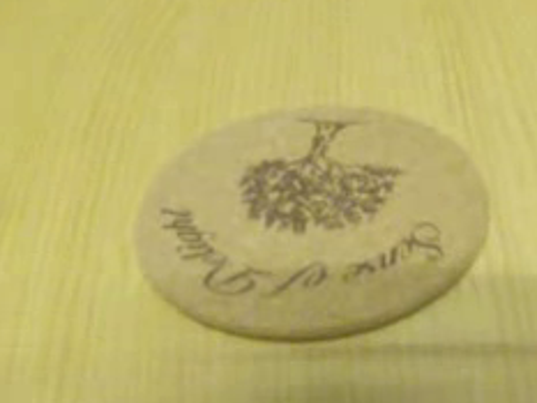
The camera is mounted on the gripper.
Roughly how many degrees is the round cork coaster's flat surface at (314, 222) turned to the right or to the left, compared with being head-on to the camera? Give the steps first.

Normal (right, down, forward): [-0.14, -0.68, -0.72]
Result: Left by 6 degrees.

